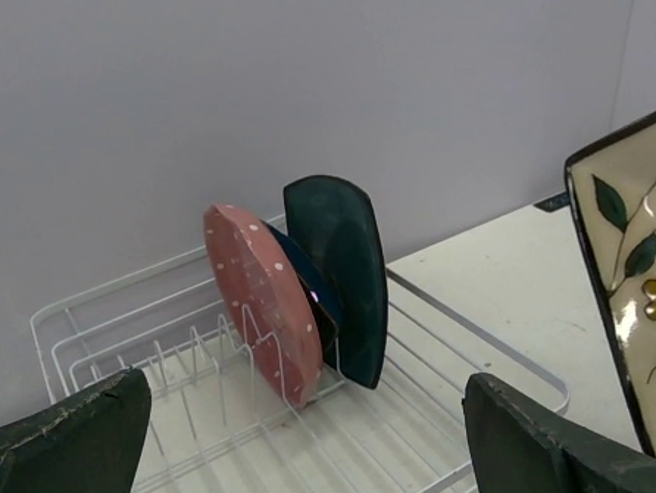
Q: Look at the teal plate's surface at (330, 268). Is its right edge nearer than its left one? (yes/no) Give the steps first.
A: Normal (right, down, forward): (-0.90, 0.17, -0.40)
Result: Yes
